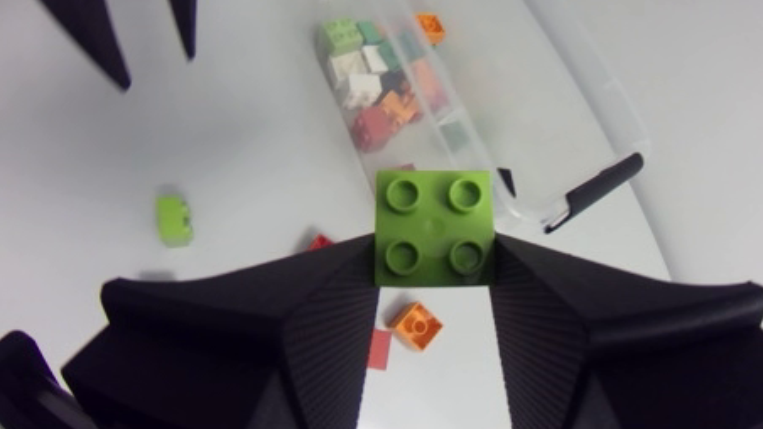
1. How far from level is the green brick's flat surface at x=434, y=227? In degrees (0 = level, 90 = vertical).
32 degrees
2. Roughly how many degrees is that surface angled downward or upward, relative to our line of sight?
1 degree upward
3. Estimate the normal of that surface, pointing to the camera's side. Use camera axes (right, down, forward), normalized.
(-0.15, -0.05, -0.99)
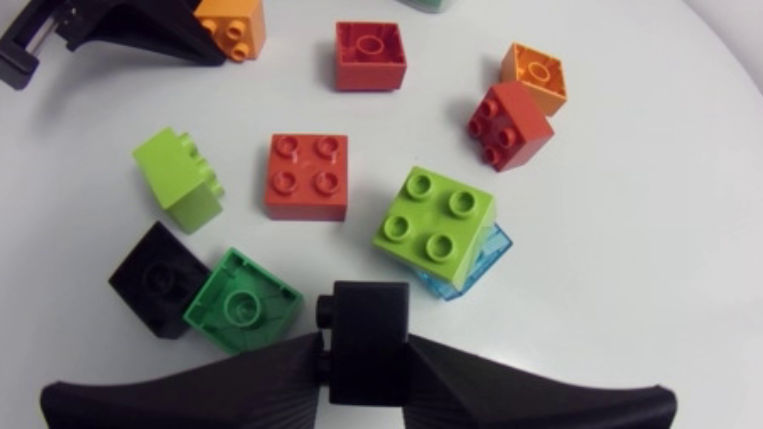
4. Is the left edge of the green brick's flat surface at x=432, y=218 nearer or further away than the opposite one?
further away
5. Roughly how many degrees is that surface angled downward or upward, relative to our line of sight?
21 degrees upward
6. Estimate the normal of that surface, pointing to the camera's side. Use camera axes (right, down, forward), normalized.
(-0.32, -0.36, -0.88)
